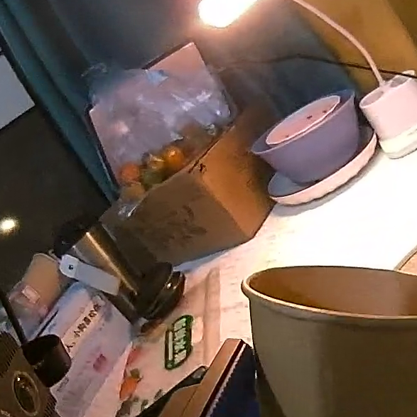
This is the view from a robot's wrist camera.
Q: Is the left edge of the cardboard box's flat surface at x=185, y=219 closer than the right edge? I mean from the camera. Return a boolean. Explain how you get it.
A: Normal (right, down, forward): x=-0.37, y=0.59, z=-0.71
Result: False
